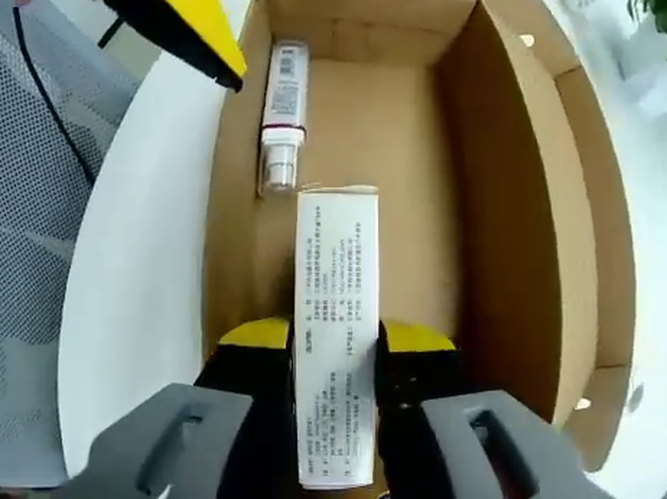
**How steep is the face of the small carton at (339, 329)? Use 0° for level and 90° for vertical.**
2 degrees

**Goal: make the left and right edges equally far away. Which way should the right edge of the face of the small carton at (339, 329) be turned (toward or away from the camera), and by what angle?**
turn it toward the camera by 3 degrees

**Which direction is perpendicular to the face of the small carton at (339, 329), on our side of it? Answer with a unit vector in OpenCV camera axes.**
x=0.03, y=-0.12, z=-0.99

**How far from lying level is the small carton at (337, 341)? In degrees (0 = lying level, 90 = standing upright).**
0 degrees

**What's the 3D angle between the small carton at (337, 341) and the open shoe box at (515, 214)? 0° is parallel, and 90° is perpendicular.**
2 degrees

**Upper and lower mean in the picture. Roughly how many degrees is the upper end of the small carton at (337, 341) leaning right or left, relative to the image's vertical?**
right by 1 degree

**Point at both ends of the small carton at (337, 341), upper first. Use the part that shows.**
(340, 186) and (334, 490)

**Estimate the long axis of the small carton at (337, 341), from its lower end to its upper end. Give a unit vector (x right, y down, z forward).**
x=0.02, y=-0.99, z=0.13

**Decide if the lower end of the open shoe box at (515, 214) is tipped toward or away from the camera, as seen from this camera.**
toward the camera

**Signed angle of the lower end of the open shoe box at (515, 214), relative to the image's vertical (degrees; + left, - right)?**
-8

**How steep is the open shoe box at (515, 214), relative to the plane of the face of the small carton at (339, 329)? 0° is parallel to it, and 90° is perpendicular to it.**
2 degrees

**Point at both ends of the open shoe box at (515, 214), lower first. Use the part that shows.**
(517, 427) and (455, 9)

